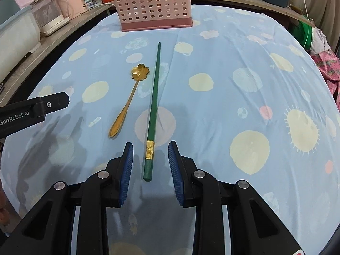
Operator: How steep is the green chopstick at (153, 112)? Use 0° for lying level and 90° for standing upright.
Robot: 1°
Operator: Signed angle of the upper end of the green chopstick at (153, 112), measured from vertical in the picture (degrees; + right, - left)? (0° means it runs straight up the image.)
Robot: 5
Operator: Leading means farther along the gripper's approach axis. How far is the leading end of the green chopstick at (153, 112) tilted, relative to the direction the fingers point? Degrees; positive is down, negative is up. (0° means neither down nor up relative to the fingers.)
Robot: -38
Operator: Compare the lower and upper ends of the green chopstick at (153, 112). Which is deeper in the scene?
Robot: upper
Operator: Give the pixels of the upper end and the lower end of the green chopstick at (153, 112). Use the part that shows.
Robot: (159, 42) and (146, 181)
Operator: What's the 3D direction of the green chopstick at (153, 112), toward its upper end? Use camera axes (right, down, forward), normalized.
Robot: [0.01, -0.86, 0.51]
